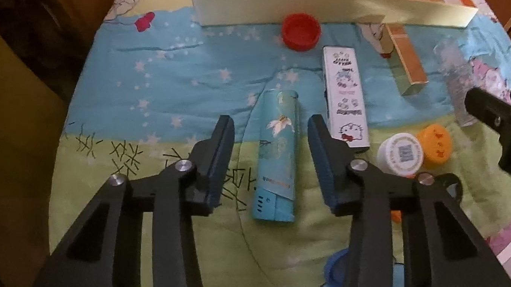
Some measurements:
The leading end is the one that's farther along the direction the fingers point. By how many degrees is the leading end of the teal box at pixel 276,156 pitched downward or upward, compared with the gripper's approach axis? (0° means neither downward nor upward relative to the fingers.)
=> up by 33°
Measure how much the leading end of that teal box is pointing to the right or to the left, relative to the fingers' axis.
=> right by 4°
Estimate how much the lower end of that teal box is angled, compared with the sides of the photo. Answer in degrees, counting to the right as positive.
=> -3
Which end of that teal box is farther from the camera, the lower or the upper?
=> upper
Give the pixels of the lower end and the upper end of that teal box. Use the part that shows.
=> 273,222 and 279,89
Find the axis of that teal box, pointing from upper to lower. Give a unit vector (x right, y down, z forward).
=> [-0.09, 0.93, -0.36]
